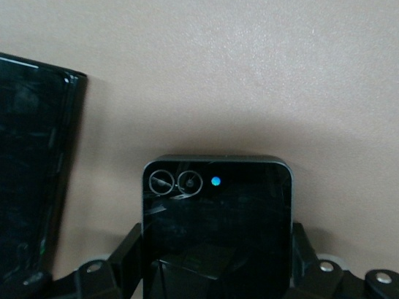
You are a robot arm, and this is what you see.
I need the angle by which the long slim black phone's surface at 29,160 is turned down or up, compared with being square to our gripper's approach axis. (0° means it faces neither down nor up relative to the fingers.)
0°.
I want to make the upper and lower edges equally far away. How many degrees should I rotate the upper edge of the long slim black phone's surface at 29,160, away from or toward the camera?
Turn it 13° away from the camera.
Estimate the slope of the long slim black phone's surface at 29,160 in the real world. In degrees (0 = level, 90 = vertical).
6°.
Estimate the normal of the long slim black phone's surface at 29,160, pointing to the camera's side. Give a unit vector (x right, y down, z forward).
[-0.06, 0.17, -0.98]
